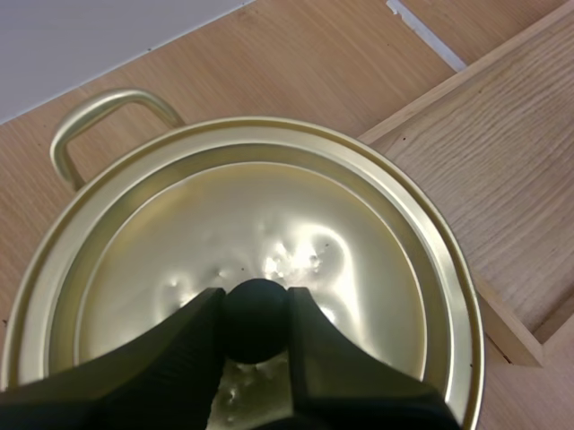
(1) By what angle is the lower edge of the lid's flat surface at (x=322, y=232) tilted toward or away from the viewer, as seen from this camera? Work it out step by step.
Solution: Normal (right, down, forward): (0.05, -0.29, -0.96)
Result: 14 degrees toward.
